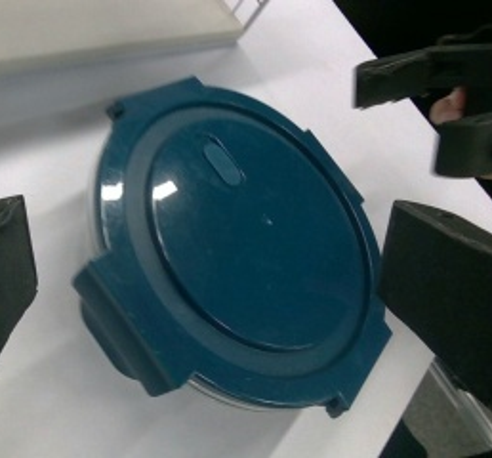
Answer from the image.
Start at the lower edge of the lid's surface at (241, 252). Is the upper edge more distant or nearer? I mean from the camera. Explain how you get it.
Normal (right, down, forward): x=0.58, y=-0.41, z=-0.70
Result: More distant

